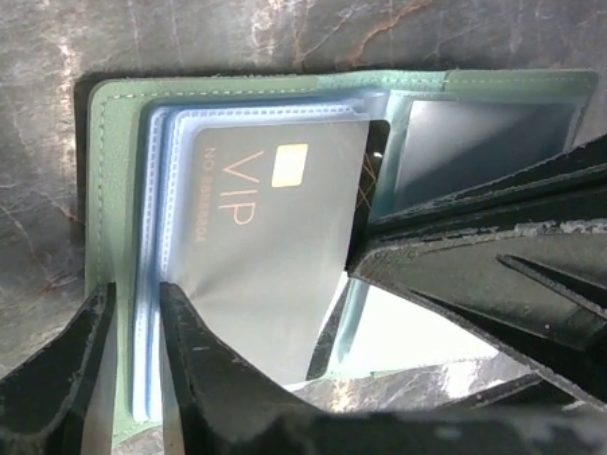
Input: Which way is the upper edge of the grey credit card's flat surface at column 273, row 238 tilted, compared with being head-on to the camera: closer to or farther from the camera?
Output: closer
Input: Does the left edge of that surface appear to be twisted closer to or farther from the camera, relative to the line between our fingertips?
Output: closer
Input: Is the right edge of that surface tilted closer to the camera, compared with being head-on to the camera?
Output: no
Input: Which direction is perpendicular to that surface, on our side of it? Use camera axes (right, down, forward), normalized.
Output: (0.54, 0.40, -0.74)
